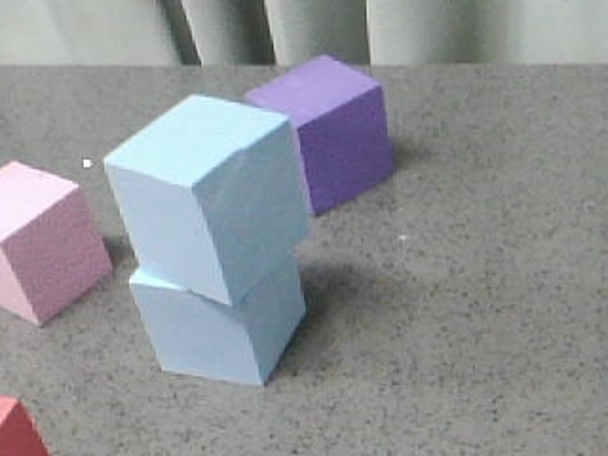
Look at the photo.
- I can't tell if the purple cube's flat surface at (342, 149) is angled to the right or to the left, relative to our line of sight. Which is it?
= to the right
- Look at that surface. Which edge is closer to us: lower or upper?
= the upper edge
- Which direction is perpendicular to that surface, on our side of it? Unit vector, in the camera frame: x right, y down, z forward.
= [0.56, 0.37, -0.74]
